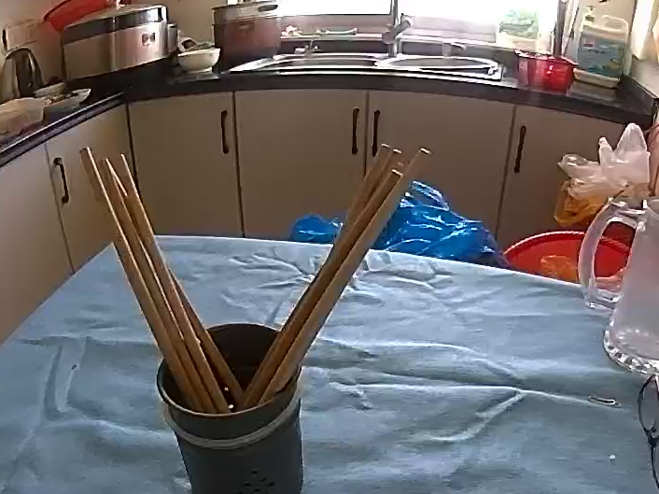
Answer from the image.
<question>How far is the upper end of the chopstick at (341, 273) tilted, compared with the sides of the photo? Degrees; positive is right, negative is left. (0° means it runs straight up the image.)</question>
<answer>31</answer>
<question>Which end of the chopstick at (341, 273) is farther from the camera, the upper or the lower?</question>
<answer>Lower</answer>
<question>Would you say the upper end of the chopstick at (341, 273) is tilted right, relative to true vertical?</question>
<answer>Yes</answer>
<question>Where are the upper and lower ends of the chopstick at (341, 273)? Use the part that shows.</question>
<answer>(421, 147) and (268, 404)</answer>
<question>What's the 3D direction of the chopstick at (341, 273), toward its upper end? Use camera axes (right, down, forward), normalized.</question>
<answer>x=0.47, y=-0.84, z=-0.27</answer>
